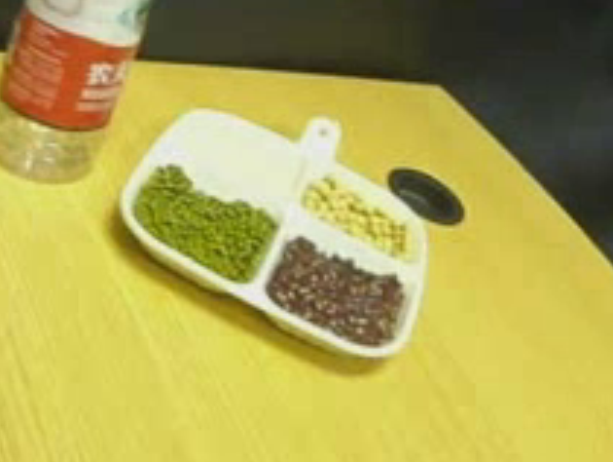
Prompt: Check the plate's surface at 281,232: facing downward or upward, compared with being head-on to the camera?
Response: Up.

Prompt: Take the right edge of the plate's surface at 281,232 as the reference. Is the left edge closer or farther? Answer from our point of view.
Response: Closer.

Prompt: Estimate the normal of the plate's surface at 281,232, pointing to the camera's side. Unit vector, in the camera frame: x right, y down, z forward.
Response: (0.42, -0.73, -0.55)

